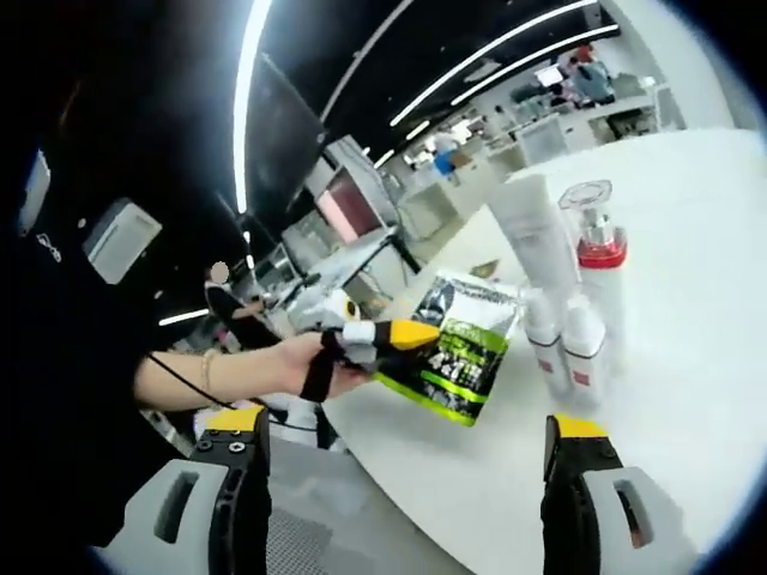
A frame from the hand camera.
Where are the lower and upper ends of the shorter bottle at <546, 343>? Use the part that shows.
<560, 397> and <528, 290>
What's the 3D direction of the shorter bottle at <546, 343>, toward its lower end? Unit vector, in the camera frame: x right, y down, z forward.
[0.55, 0.81, 0.23]
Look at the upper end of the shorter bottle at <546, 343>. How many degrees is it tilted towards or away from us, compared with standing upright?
away by 5°
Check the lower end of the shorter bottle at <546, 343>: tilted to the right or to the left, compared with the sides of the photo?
right
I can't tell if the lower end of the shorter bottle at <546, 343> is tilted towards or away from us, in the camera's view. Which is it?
away
